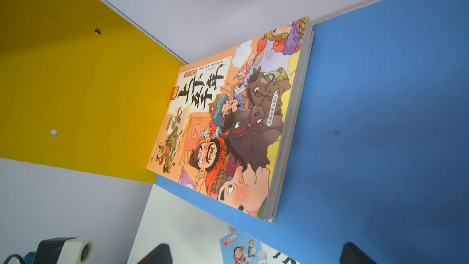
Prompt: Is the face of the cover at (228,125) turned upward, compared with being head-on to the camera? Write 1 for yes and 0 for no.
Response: 1

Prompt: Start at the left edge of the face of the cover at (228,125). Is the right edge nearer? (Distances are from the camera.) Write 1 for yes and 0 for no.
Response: 1

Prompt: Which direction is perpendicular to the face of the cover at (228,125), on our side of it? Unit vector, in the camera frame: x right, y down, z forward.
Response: (-0.67, -0.35, -0.65)

